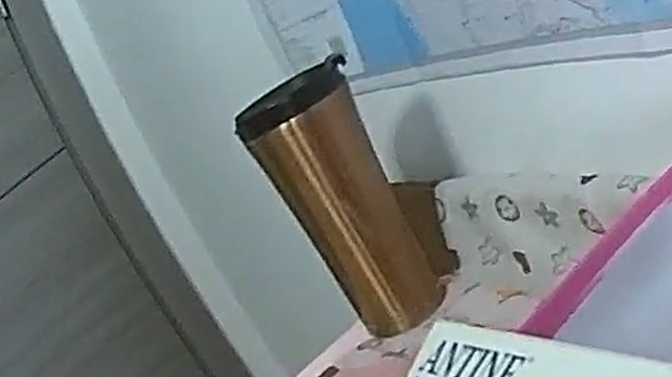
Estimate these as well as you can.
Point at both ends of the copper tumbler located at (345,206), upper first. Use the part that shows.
(278,85) and (416,325)
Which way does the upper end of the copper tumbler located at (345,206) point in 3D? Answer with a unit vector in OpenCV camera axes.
[-0.49, -0.82, -0.29]
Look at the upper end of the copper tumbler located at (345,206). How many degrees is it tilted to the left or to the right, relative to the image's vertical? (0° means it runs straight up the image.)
to the left by 30 degrees
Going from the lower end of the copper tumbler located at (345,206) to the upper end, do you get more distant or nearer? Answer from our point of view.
nearer
